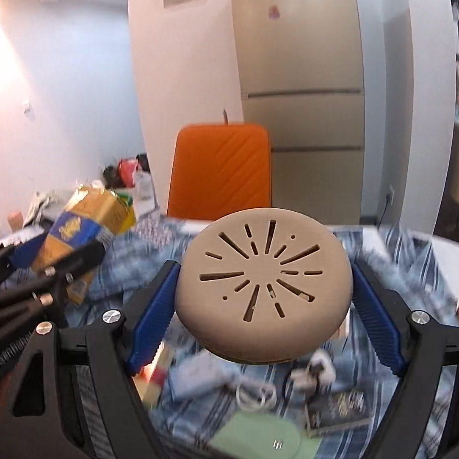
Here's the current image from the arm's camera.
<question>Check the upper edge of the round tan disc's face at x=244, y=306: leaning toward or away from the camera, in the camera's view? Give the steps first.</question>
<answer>Normal (right, down, forward): [-0.12, -0.67, -0.73]
Result: away</answer>
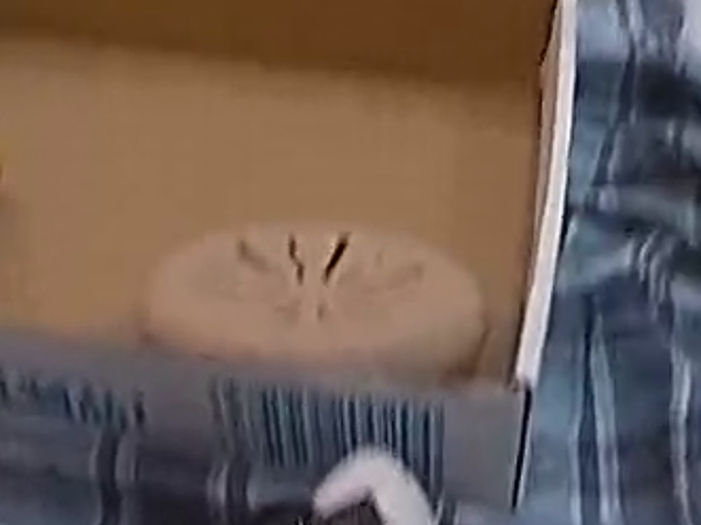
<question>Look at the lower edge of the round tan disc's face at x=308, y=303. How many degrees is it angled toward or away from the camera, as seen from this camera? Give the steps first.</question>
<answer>Normal (right, down, forward): [0.01, -0.91, -0.42]
Result: toward by 63°</answer>
